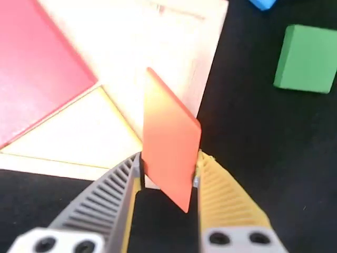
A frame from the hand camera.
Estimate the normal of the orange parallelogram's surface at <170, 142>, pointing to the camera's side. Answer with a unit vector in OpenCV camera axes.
x=-0.41, y=0.35, z=-0.84
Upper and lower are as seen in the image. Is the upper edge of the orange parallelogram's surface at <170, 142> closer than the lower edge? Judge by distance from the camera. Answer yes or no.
yes
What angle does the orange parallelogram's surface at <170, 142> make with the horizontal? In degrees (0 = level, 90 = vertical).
32°
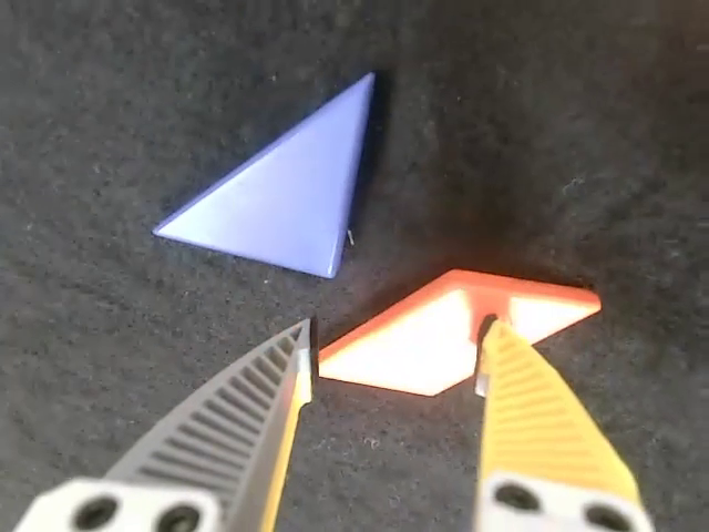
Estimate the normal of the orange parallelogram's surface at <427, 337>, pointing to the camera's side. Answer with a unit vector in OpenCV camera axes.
x=-0.11, y=0.51, z=-0.85
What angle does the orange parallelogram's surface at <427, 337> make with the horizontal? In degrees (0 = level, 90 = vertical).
8°
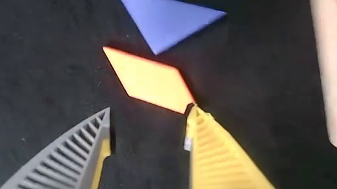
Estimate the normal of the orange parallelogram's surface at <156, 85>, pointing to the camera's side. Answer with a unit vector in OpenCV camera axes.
x=-0.05, y=0.36, z=-0.93
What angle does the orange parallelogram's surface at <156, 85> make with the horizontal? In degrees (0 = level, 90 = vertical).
5°
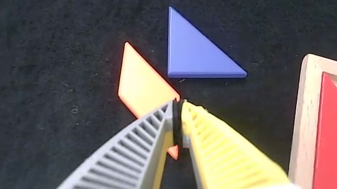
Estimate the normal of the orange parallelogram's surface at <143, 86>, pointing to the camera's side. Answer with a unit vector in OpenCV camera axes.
x=-0.10, y=-0.26, z=-0.96
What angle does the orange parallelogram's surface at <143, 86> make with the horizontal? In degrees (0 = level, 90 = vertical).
4°
